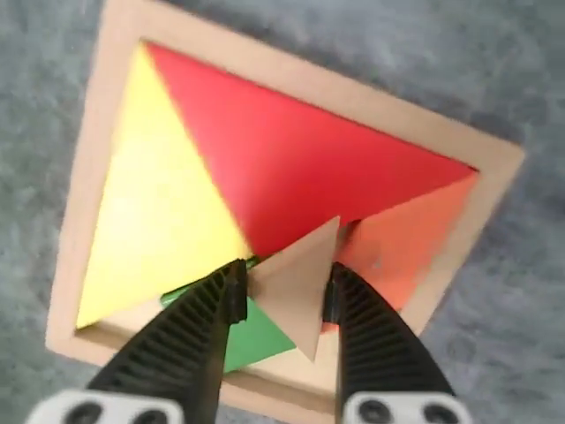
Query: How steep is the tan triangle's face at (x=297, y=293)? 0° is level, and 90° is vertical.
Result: 13°
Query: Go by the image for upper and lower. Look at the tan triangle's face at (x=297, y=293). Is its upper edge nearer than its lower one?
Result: yep
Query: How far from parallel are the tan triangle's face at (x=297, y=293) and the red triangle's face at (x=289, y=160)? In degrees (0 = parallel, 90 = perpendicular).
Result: 13°
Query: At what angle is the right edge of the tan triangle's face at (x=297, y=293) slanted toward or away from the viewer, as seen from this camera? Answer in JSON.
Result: {"direction": "toward", "degrees": 14}
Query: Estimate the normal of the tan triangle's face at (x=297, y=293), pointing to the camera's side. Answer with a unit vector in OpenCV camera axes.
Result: [-0.25, 0.26, -0.93]
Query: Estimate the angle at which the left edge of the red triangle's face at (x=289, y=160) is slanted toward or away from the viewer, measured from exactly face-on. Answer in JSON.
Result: {"direction": "away", "degrees": 2}
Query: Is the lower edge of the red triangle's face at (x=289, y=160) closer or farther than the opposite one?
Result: farther
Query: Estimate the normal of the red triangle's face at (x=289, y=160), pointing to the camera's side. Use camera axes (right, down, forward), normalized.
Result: [-0.05, 0.34, -0.94]
